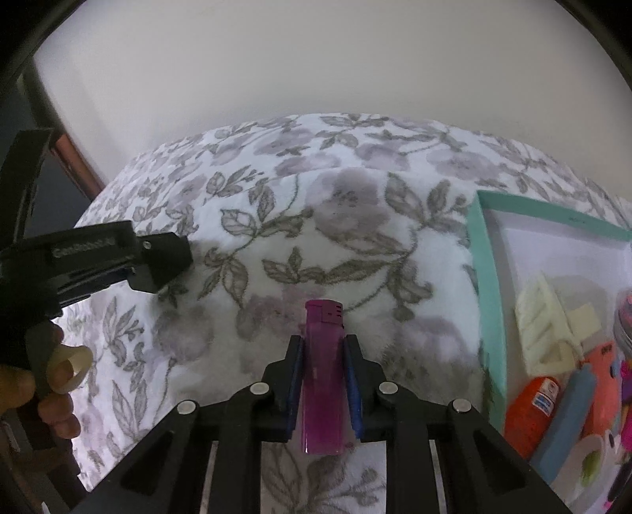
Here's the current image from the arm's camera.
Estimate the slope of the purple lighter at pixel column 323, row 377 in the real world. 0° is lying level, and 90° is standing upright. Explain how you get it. Ends: lower column 322, row 454; upper column 324, row 299
Axis, upper to lower (right, down, forward): (-0.02, 0.82, -0.57)
Up: (-0.21, -0.58, -0.79)
Result: 1 degree
